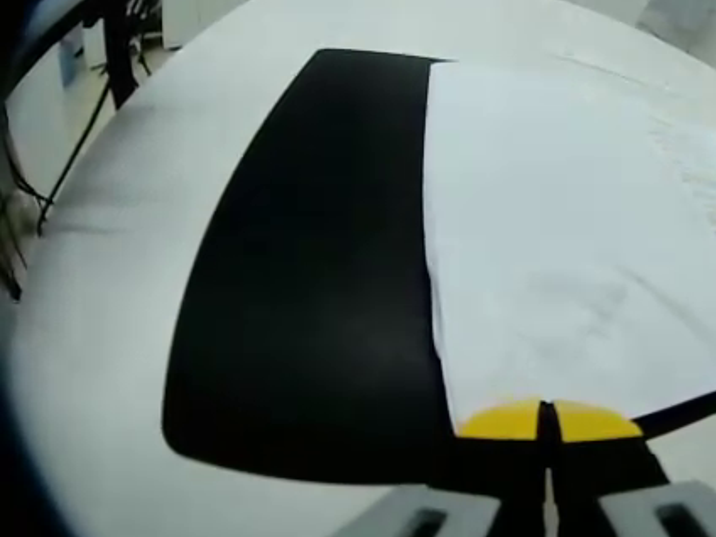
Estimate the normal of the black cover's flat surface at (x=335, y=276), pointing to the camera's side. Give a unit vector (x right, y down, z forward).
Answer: [-0.05, -0.58, -0.81]
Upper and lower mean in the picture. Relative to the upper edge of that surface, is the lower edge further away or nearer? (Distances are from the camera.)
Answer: nearer
